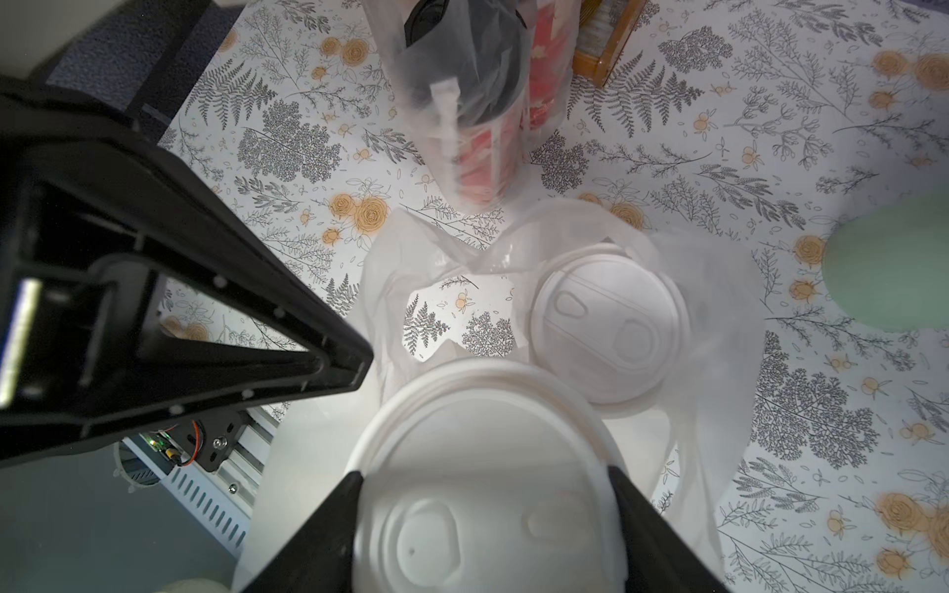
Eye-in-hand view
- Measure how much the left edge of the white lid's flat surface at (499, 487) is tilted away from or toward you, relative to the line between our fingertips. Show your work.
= Normal (right, down, forward): x=-0.09, y=-0.33, z=-0.94
Line between the fingertips: x=1.00, y=0.01, z=-0.02
Result: Away by 4°
